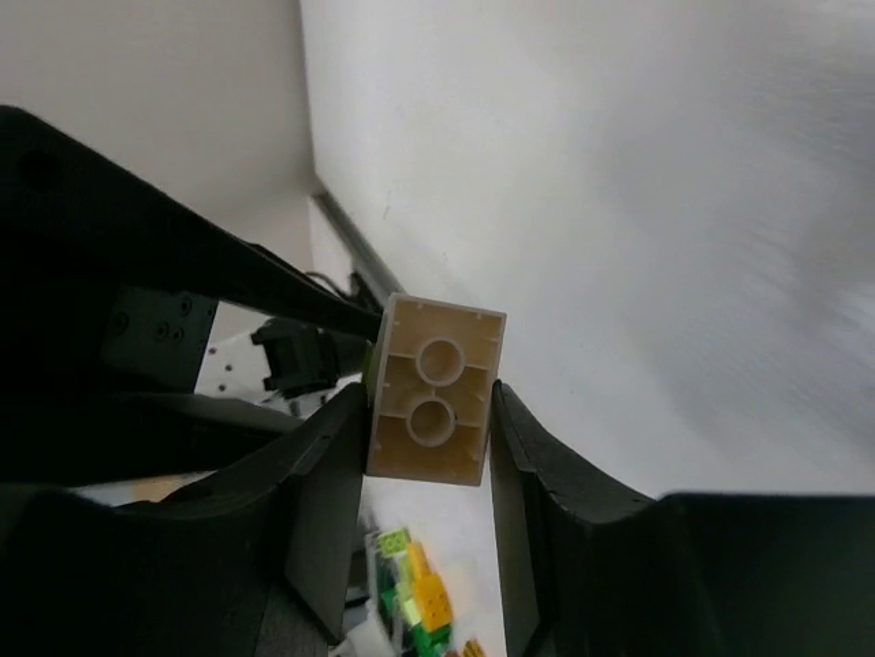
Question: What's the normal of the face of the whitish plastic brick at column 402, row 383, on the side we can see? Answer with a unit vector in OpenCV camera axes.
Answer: (0.12, -0.08, -0.99)

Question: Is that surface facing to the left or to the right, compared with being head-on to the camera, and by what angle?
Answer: To the right by 3 deg.

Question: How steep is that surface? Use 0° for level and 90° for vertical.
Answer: 76 deg.

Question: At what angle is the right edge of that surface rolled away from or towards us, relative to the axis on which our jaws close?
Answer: Away from us by 9 deg.

